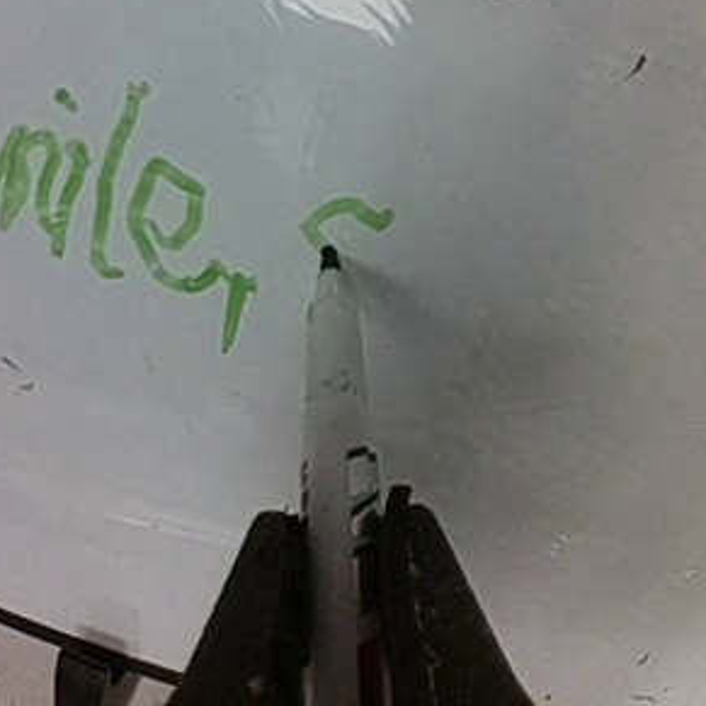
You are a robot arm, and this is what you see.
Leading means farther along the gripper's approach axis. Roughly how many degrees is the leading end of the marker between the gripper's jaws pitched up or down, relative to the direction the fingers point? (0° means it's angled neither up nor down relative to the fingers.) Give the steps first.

Ends: upper (330, 246); lower (347, 705)
Axis, lower to upper (right, down, forward): x=-0.04, y=-0.58, z=0.82
Fingers: x=-0.02, y=-0.66, z=0.75
Result: Down by 6°.

